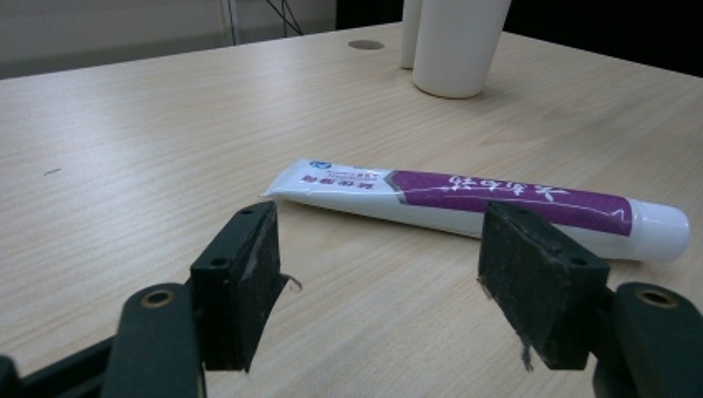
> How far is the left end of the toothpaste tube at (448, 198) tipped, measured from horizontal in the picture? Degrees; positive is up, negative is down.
7
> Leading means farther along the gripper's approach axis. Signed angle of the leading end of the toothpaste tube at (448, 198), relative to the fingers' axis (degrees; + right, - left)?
-75
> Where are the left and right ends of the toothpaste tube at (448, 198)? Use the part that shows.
(266, 177) and (690, 226)
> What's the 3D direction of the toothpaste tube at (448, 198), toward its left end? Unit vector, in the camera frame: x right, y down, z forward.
[-0.97, -0.12, 0.23]
